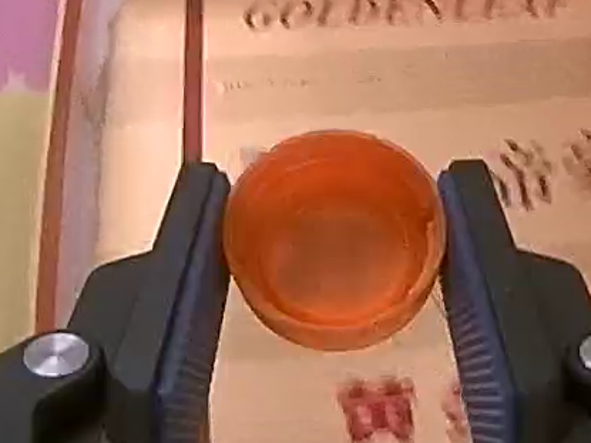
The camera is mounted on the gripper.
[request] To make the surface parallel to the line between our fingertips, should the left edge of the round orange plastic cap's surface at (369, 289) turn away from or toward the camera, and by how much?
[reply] Turn it away from the camera by 1°.
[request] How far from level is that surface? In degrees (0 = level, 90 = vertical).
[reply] 20°.
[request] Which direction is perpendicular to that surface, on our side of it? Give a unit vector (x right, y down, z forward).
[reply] (-0.01, -0.09, -1.00)
